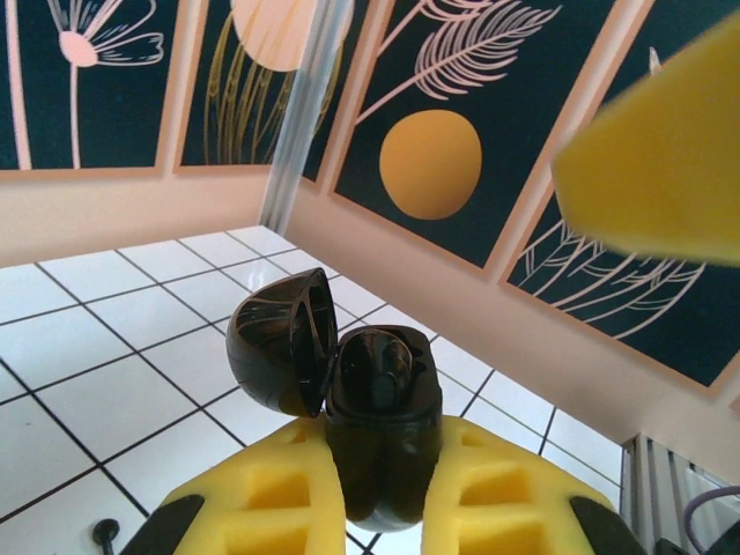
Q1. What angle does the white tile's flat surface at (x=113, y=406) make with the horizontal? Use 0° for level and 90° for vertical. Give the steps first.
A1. Normal (right, down, forward): [0.33, -0.85, -0.41]
Up: [0.33, -0.85, -0.41]
Result: 0°.

